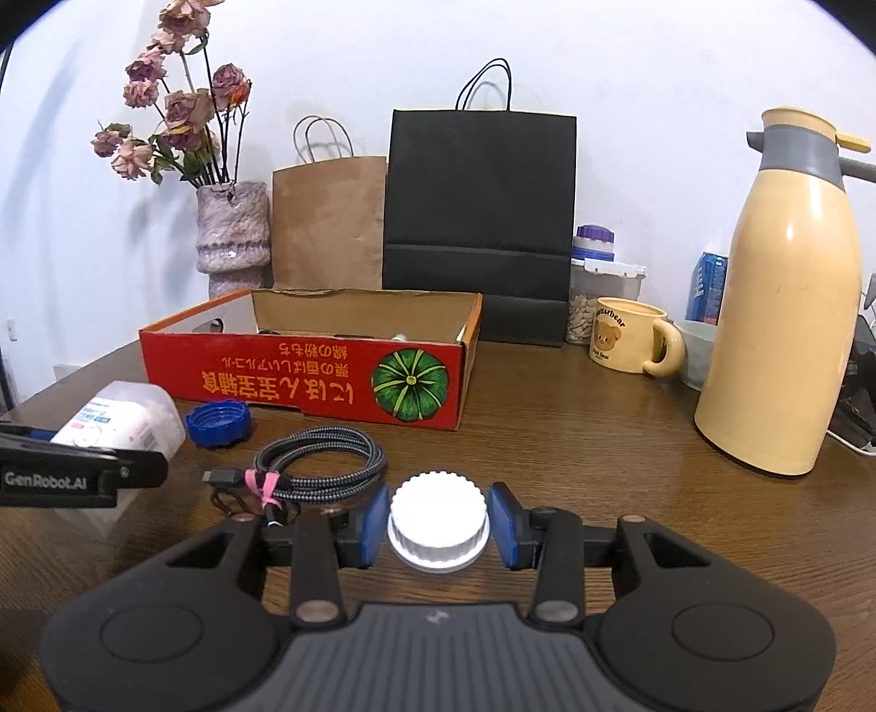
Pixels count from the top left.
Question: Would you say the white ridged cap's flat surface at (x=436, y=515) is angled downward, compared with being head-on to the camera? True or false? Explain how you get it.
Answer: Normal (right, down, forward): [-0.02, -0.88, -0.48]
Result: False

